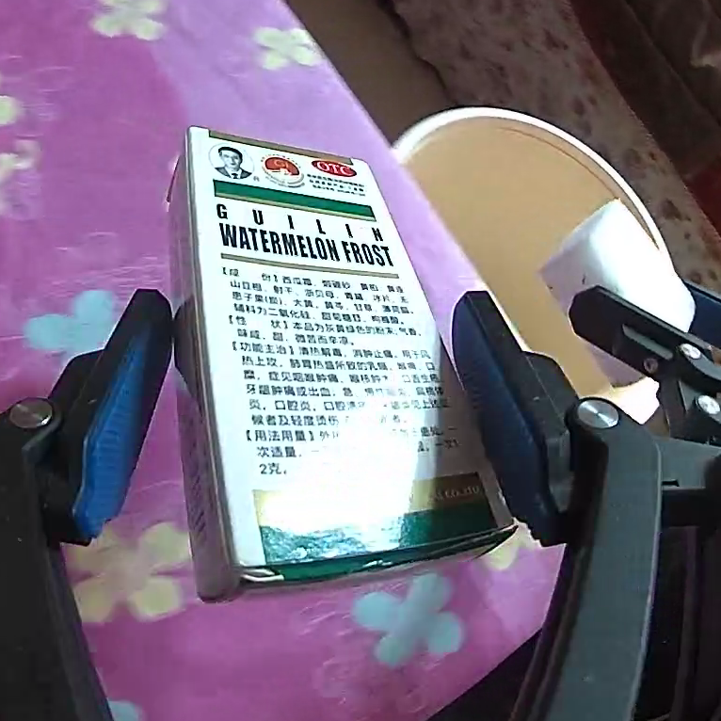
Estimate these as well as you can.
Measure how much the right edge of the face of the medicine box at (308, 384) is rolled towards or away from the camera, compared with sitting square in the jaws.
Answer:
16° away
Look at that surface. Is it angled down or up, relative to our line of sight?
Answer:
Up
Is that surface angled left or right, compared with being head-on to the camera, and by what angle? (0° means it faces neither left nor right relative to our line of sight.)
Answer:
19° right
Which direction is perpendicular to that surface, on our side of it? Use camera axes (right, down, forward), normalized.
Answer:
[0.36, -0.50, -0.79]
